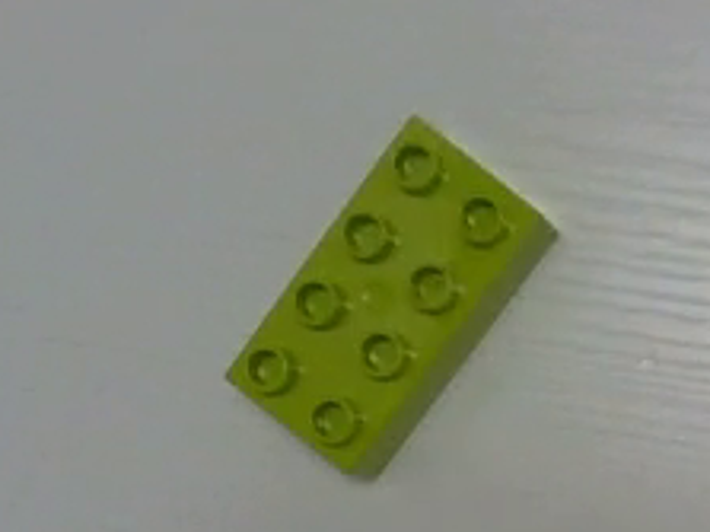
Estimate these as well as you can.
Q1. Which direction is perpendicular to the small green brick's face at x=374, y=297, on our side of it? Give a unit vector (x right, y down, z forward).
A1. (-0.39, -0.15, -0.91)

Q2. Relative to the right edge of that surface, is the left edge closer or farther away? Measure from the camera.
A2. farther away

